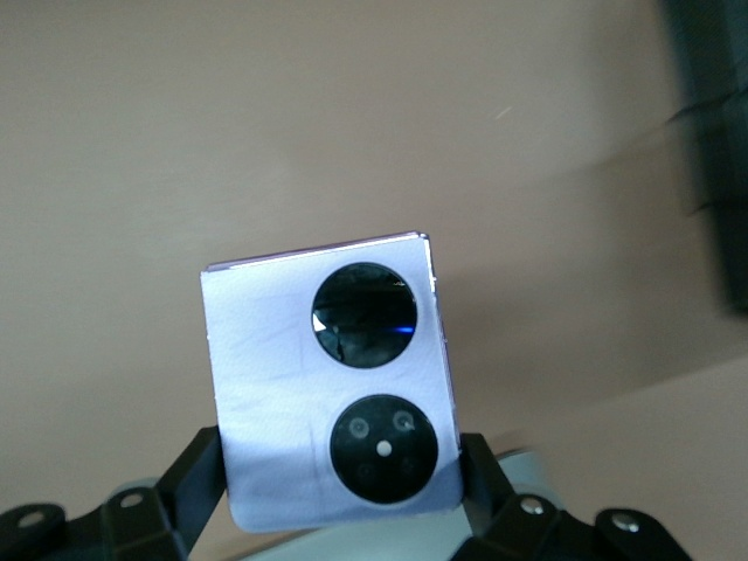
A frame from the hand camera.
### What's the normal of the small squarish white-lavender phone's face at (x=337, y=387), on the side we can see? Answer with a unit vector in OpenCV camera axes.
x=-0.14, y=-0.03, z=-0.99

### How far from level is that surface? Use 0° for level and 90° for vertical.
14 degrees.

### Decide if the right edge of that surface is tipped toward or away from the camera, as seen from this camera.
Toward.

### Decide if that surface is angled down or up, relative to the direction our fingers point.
Up.

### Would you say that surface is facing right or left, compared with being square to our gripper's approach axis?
Left.

